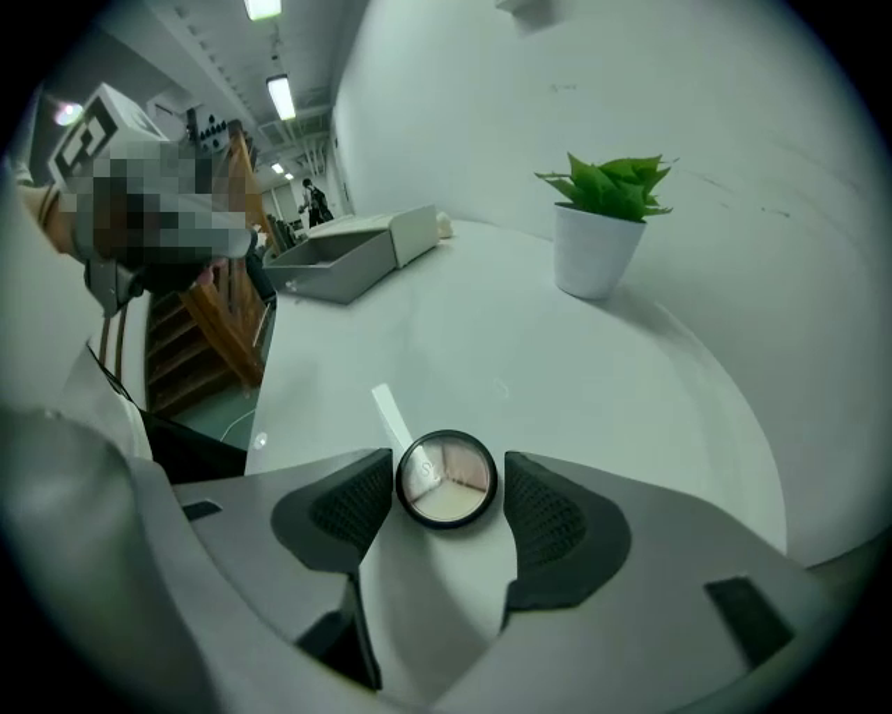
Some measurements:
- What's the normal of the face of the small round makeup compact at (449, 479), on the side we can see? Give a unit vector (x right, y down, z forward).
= (-0.12, -0.68, -0.73)
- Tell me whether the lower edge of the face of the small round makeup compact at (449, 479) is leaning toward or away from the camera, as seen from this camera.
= toward
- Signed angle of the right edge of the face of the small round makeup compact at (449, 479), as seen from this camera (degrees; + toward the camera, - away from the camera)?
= 6
